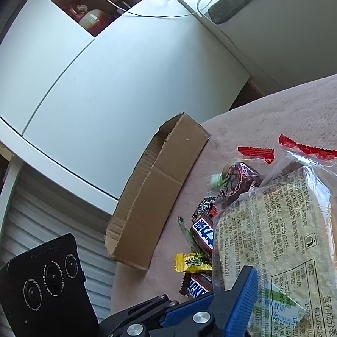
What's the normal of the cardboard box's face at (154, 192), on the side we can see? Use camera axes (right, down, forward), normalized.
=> (0.41, 0.02, -0.91)
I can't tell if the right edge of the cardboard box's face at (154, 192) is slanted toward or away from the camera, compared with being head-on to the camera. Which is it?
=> away from the camera
